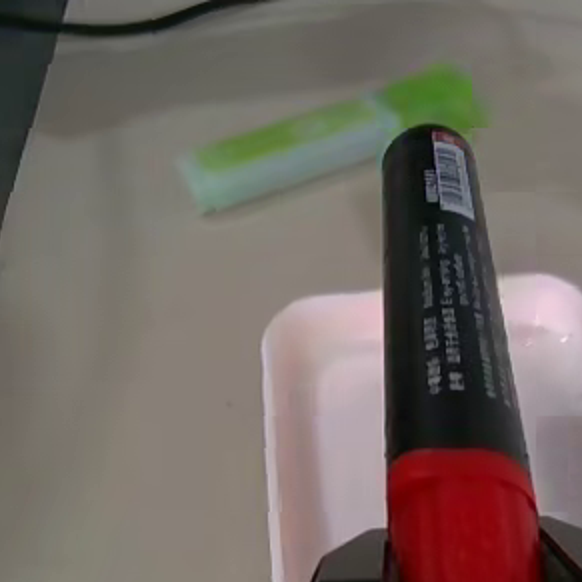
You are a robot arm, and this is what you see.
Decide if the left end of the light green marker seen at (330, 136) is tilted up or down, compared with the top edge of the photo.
down

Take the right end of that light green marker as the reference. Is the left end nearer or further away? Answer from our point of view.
nearer

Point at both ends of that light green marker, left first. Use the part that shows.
(189, 191) and (474, 81)

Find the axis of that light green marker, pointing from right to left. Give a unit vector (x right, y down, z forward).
(-0.90, 0.39, -0.18)

